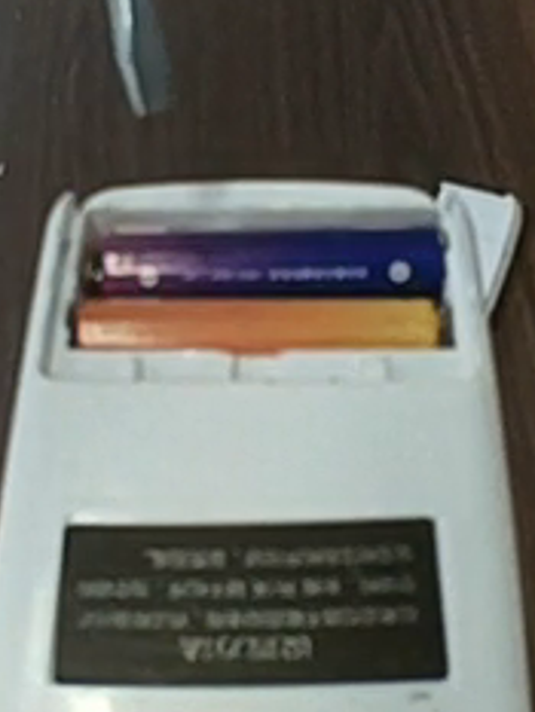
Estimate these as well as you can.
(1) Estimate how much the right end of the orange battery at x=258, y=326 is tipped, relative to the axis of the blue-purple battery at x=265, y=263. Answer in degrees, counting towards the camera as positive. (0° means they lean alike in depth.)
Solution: 0
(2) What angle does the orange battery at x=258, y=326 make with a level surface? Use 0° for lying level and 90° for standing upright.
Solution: 46°
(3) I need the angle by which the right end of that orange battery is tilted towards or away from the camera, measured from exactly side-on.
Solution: towards by 1°
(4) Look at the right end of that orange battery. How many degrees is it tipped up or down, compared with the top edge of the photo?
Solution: 0°
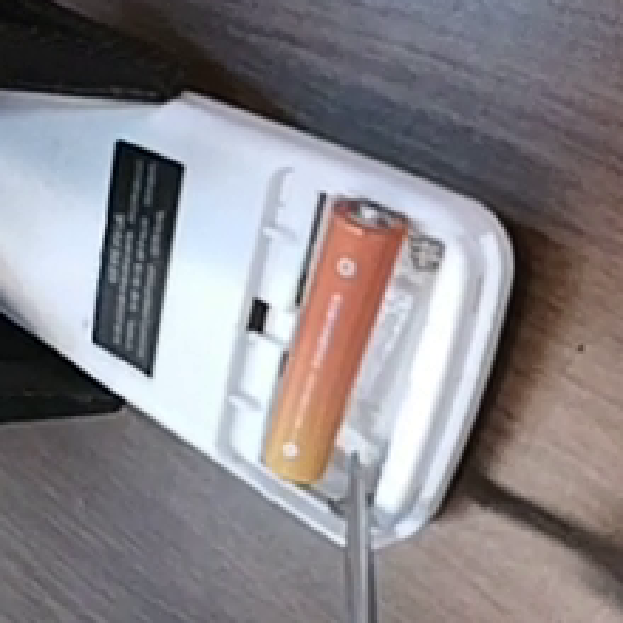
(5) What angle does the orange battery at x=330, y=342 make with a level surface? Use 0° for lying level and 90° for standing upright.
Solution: 5°
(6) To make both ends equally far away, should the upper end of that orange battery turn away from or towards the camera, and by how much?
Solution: turn it away from the camera by 22°
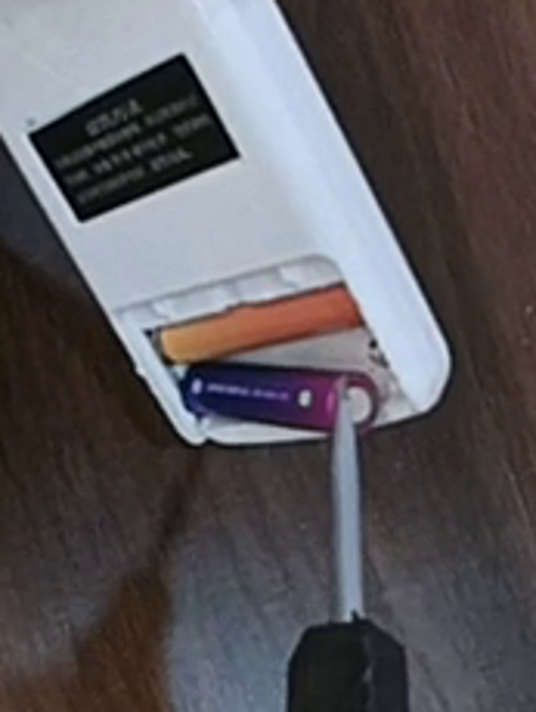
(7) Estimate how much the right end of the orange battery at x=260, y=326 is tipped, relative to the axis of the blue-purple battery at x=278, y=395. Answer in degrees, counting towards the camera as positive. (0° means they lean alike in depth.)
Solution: 0
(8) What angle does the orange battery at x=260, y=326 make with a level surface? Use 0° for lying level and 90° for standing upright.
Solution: 51°
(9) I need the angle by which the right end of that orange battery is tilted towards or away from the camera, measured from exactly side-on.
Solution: towards by 39°
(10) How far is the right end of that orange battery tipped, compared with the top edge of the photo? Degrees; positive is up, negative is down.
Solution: 13
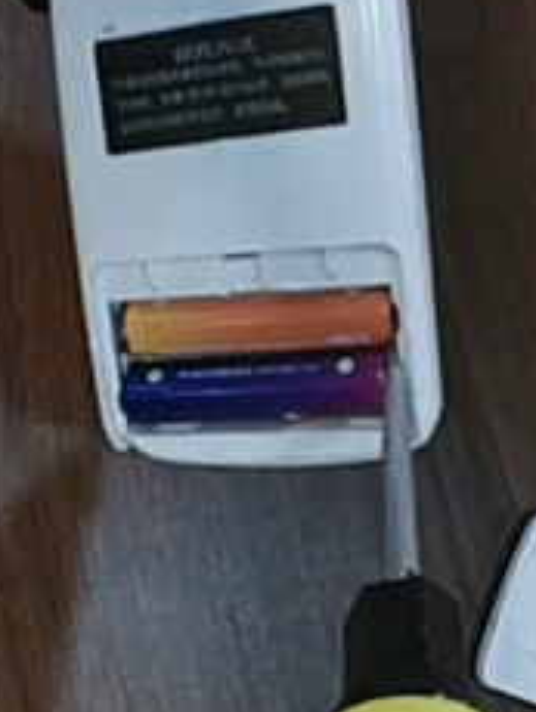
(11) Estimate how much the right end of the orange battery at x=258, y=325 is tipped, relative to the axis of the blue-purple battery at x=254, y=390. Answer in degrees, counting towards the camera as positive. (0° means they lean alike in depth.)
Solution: 0
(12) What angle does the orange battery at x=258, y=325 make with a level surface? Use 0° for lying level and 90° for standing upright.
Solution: 34°
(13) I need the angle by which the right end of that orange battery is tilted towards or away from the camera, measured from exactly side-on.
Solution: towards by 18°
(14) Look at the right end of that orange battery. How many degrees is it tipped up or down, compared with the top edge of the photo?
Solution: up by 4°
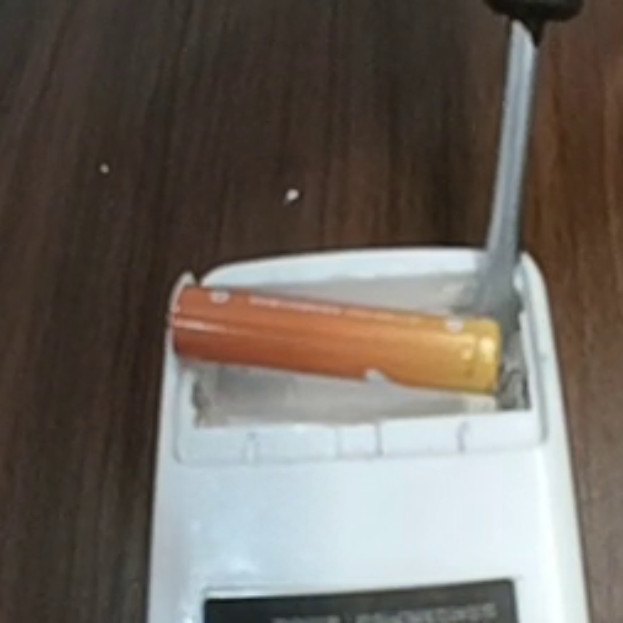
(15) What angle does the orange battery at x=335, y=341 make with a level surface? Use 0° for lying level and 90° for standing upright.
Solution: 9°
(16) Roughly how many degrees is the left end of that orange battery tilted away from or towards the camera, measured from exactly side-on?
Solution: away by 7°
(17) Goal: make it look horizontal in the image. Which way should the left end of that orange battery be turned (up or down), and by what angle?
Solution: turn it down by 7°
